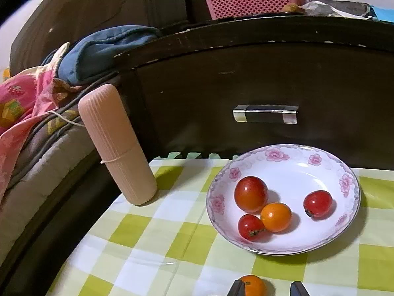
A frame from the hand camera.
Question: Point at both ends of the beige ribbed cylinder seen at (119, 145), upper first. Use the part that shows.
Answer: (95, 88) and (146, 201)

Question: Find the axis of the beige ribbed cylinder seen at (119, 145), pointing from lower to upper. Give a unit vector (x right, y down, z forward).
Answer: (-0.26, -0.84, -0.47)

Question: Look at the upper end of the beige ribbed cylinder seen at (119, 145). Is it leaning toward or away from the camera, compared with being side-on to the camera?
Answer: Toward the camera.

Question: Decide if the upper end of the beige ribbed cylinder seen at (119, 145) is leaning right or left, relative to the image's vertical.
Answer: Left.

